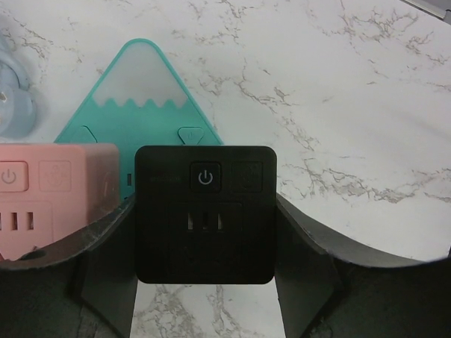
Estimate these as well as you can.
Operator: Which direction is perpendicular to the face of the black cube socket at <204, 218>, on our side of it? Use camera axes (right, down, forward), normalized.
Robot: x=0.06, y=0.05, z=-1.00
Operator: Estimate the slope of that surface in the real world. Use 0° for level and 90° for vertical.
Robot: 15 degrees.
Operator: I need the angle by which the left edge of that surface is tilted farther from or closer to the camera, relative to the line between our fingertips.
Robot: 0 degrees.
